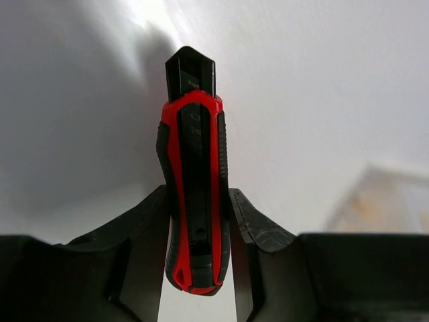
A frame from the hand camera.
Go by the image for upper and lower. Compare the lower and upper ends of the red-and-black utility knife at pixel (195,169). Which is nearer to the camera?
upper
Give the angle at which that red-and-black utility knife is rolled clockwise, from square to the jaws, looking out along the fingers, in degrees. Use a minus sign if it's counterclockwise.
-1
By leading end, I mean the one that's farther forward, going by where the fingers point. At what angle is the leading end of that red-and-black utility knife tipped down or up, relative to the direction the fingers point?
62° up
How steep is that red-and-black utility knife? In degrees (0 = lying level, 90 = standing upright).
10°
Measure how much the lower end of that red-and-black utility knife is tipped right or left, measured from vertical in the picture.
3° right
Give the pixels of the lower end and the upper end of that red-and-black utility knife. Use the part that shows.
(201,295) and (189,46)
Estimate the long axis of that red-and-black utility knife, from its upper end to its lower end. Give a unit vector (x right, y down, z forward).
(0.02, 0.93, 0.38)
